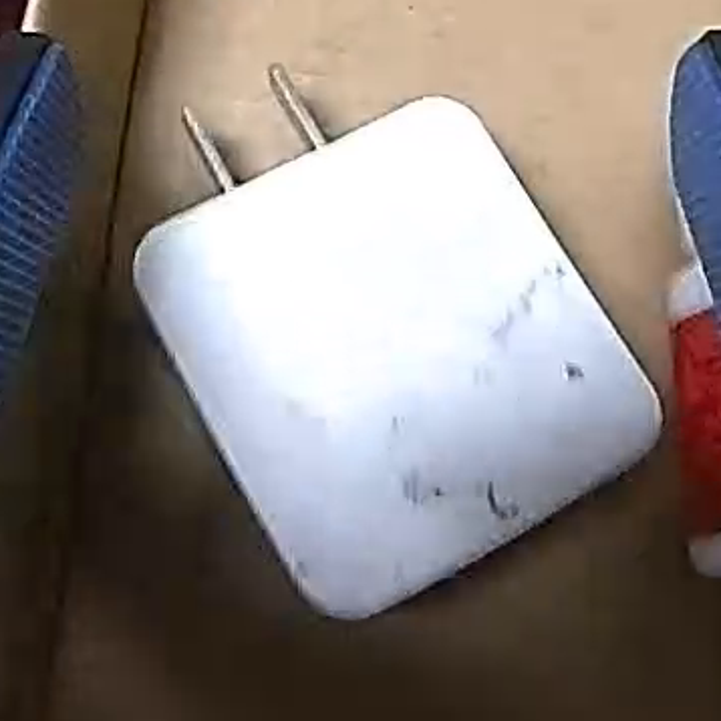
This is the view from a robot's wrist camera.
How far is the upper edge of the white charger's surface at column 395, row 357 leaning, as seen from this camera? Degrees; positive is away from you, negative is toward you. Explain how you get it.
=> Normal (right, down, forward): (0.11, -0.13, -0.99)
Result: 8
